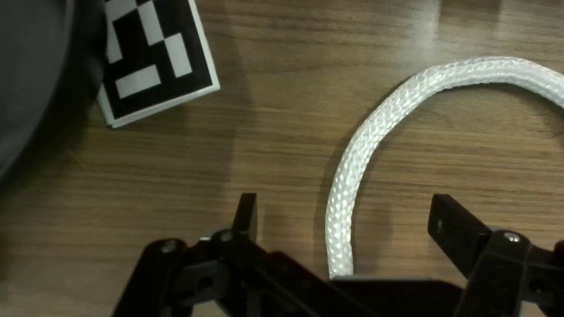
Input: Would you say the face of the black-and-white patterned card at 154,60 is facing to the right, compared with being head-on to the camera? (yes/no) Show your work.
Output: Normal (right, down, forward): x=-0.35, y=0.24, z=-0.91
Result: no
